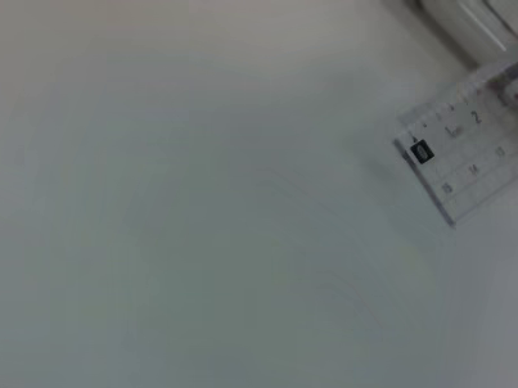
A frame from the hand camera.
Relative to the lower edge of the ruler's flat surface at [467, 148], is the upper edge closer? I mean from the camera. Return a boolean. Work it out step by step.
Normal (right, down, forward): [0.47, -0.35, -0.81]
Result: false
